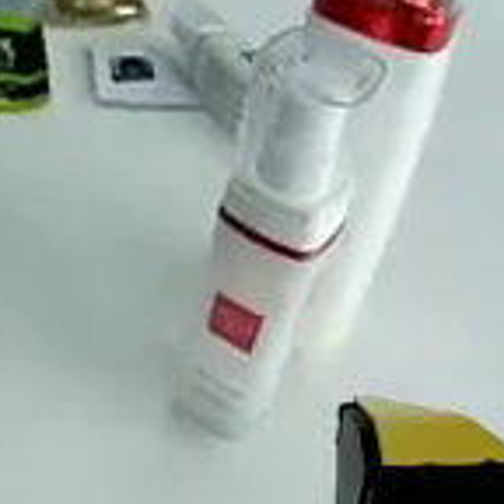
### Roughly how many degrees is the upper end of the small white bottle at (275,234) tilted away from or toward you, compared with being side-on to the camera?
39 degrees toward

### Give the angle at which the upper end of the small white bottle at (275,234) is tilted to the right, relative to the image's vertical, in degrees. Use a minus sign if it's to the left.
15

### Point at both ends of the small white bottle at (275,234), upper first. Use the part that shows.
(318,31) and (213,432)

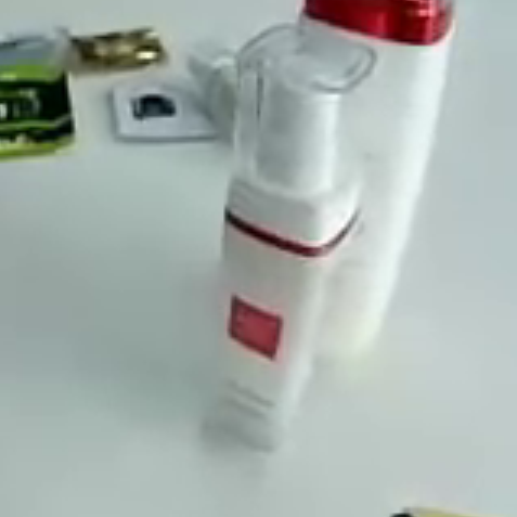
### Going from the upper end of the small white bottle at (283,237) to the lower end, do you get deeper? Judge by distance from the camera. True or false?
true

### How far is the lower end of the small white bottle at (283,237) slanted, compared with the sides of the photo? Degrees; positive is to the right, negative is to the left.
-7

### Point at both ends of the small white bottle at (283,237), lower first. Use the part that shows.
(248,445) and (301,28)

